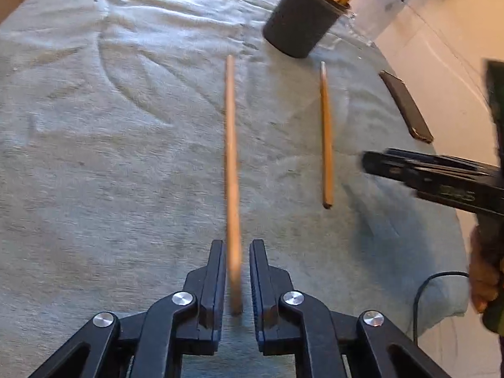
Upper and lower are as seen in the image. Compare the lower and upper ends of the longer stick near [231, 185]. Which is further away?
the upper end
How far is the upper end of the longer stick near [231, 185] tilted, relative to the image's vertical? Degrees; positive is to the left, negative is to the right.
1
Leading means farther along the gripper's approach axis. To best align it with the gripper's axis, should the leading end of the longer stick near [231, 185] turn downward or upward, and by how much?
turn it 46° downward
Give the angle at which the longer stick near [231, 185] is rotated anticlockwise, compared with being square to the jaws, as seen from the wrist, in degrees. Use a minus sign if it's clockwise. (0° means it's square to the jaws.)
3
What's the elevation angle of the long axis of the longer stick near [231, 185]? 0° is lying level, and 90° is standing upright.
1°
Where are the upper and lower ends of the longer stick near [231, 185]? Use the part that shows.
[229, 55] and [235, 314]
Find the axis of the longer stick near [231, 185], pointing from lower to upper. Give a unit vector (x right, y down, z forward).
x=-0.06, y=-0.89, z=0.44
